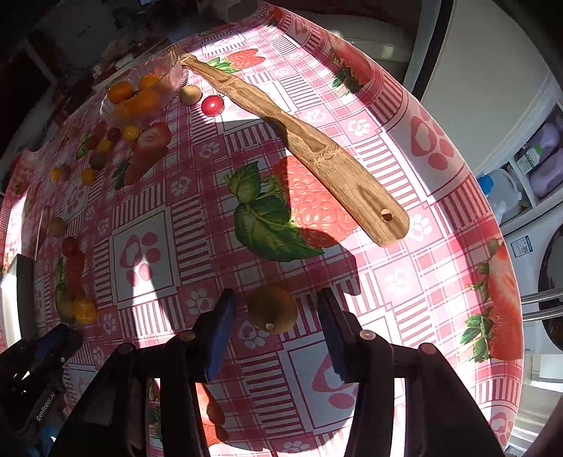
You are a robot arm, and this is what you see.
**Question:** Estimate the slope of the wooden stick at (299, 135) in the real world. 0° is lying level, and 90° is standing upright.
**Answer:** 0 deg

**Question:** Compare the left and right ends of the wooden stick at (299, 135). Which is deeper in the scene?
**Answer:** the left end

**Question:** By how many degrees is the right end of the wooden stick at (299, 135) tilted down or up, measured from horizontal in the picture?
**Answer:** 40 deg down

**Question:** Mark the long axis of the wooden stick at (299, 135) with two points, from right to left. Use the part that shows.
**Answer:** (401, 239) and (180, 56)

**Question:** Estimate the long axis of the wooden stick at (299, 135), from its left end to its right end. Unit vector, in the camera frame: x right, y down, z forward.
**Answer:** [0.59, 0.74, -0.33]

